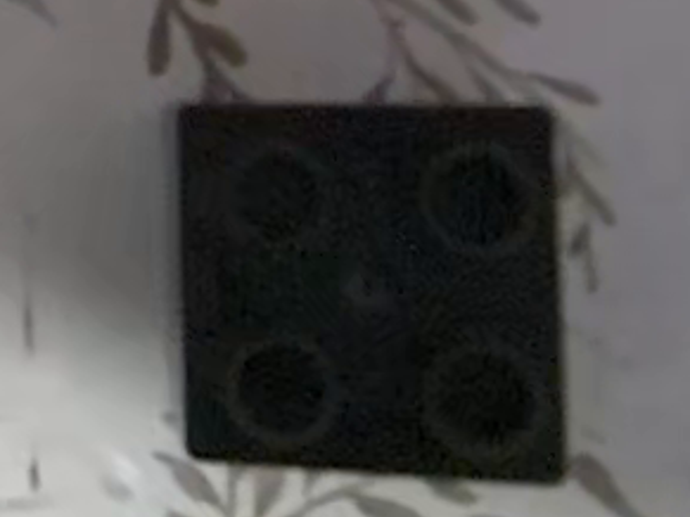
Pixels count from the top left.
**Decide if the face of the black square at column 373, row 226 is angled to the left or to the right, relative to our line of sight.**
to the right

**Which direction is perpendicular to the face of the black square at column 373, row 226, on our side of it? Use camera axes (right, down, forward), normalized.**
x=0.17, y=-0.01, z=-0.99

